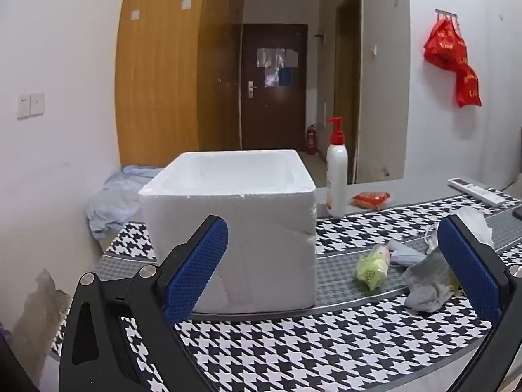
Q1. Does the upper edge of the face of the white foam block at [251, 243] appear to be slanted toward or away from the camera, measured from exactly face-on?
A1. Toward

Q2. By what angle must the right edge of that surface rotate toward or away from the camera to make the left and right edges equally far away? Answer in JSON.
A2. {"turn": "toward", "degrees": 6}

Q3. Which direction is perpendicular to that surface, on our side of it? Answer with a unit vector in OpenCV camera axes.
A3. [0.11, 0.38, -0.92]

